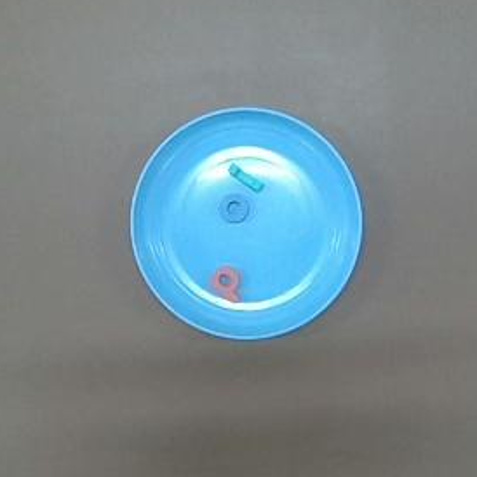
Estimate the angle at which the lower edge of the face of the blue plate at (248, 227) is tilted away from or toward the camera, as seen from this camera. 3 degrees away from the camera
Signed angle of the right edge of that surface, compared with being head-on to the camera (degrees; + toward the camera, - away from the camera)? 2
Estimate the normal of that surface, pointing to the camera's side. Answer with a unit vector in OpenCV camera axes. x=-0.04, y=0.07, z=-1.00
